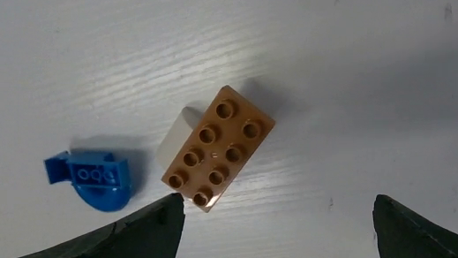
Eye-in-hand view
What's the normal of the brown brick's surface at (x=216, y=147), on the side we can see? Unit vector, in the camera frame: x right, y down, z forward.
[-0.30, 0.24, -0.92]

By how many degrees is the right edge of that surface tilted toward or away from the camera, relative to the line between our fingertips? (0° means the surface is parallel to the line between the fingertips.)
7 degrees toward

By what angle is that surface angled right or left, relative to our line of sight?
20 degrees left

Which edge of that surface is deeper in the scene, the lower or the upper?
Lower

